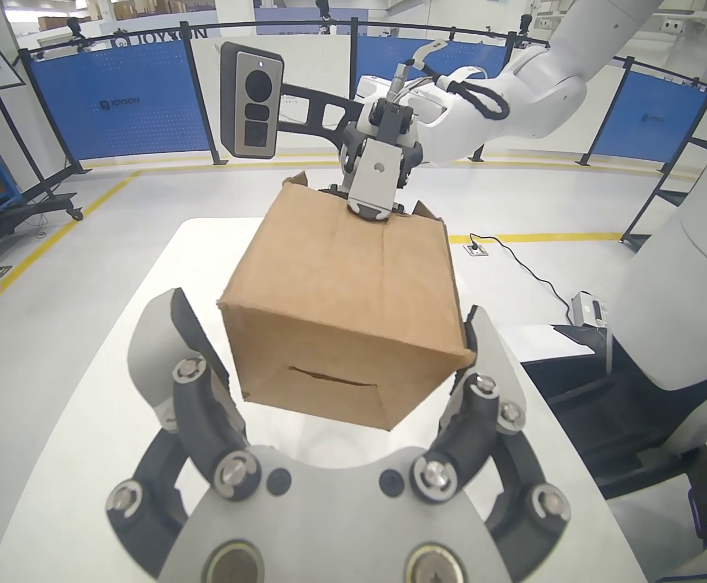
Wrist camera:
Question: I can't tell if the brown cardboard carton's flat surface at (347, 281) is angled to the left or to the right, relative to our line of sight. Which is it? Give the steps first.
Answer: Normal (right, down, forward): [0.19, -0.58, -0.79]
Result: To the right

